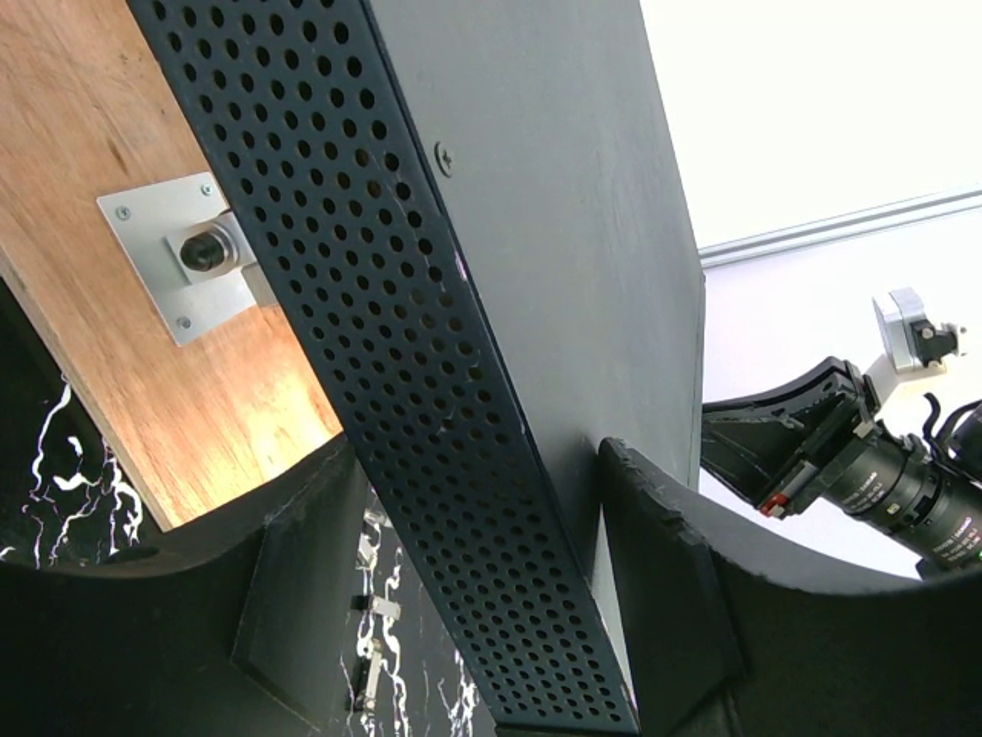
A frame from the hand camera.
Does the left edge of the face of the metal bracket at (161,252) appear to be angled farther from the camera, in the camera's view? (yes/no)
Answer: No
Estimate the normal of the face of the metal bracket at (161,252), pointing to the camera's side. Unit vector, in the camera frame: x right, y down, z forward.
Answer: x=0.90, y=-0.20, z=-0.39
